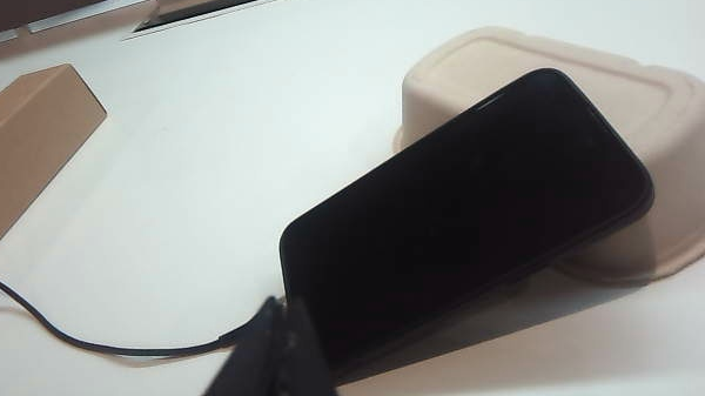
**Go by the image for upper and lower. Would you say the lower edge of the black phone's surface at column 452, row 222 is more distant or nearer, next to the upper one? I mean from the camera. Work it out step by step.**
Normal (right, down, forward): [-0.52, -0.38, -0.76]
Result: Nearer

